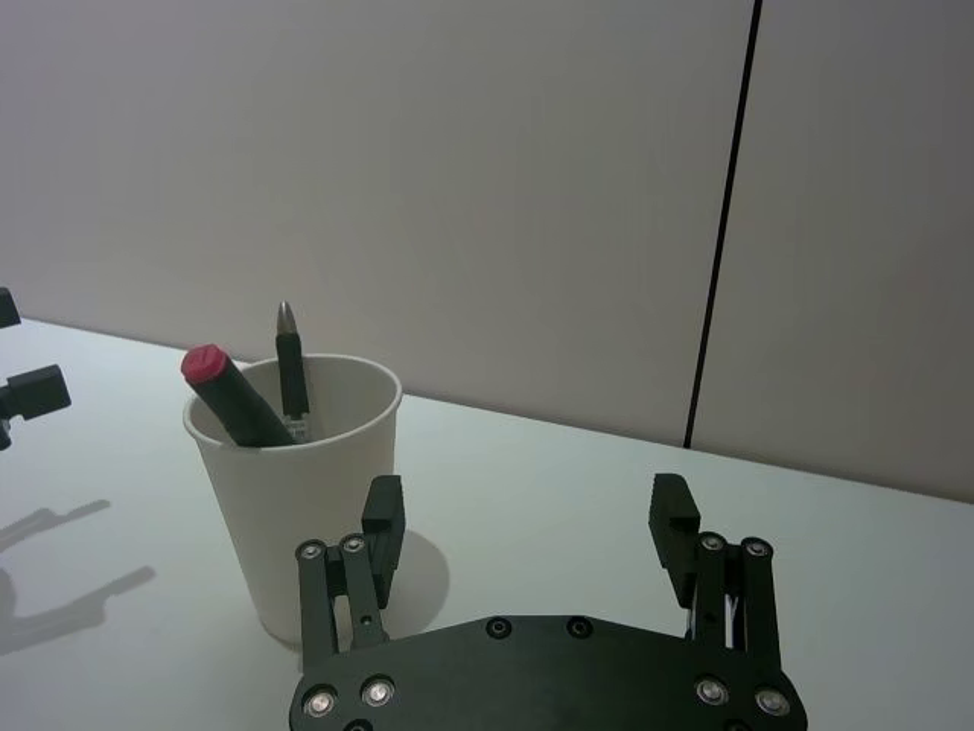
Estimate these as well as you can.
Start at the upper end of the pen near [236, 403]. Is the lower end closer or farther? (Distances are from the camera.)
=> farther
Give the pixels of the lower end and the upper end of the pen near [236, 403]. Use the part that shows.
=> [280, 454] and [190, 351]
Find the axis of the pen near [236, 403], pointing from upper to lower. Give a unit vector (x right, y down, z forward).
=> [0.25, 0.66, 0.71]
